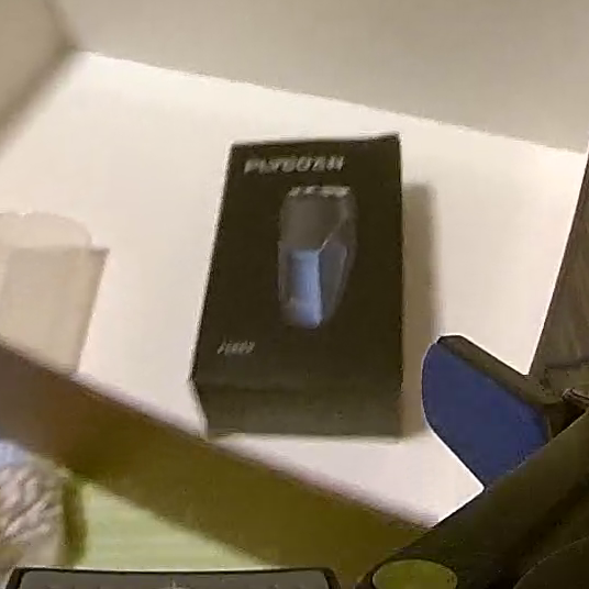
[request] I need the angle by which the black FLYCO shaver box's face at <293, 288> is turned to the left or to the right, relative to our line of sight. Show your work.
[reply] Normal (right, down, forward): [-0.12, -0.56, -0.82]
Result: 8° left
